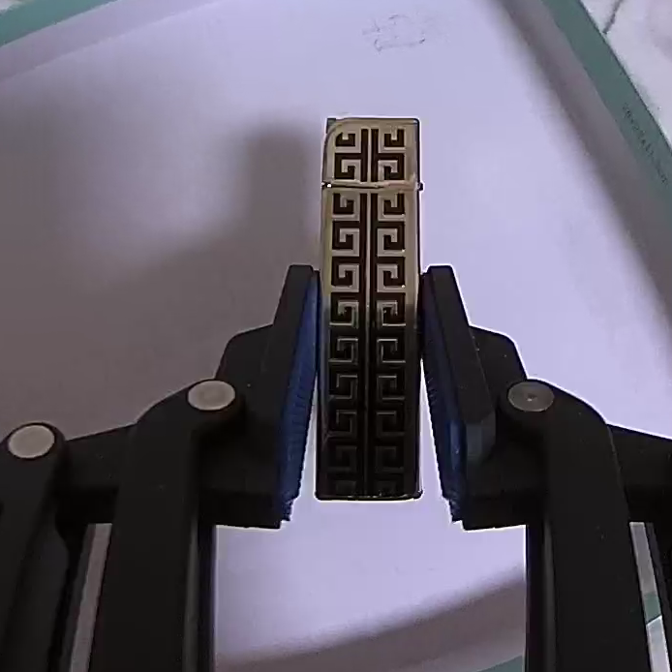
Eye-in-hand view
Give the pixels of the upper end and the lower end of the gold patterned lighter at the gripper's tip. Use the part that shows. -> <371, 117> and <365, 500>
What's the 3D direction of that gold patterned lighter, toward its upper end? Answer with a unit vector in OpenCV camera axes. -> (0.02, -1.00, 0.01)
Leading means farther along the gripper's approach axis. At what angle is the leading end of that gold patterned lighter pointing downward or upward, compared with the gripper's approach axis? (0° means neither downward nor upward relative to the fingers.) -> 54 degrees upward
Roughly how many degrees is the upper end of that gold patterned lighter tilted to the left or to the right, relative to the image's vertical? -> 1 degree to the right
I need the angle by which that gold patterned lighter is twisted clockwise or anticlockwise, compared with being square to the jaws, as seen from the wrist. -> 1 degree clockwise
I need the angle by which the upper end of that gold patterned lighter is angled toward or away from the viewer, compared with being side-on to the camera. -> 4 degrees away from the viewer
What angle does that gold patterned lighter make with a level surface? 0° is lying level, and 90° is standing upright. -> 7 degrees
